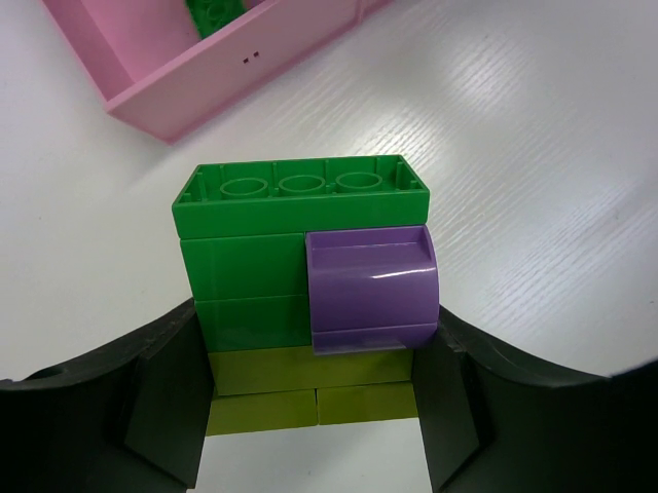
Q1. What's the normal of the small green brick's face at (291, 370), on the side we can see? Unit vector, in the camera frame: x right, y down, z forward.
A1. x=0.06, y=0.46, z=-0.89

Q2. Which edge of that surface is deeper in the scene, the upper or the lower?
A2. lower

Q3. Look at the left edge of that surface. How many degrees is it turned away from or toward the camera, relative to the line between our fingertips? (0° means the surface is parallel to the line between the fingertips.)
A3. toward by 3°

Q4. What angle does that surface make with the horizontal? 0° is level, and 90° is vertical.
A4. 26°

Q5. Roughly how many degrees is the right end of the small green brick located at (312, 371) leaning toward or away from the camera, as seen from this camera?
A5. away by 1°

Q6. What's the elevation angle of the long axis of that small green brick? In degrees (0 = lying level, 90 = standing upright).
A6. 4°

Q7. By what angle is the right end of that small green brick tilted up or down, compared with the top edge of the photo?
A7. up by 1°

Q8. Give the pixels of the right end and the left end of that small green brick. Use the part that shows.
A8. (414, 368) and (208, 373)

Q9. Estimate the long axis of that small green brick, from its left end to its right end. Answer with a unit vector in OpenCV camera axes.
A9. x=1.00, y=0.00, z=0.06

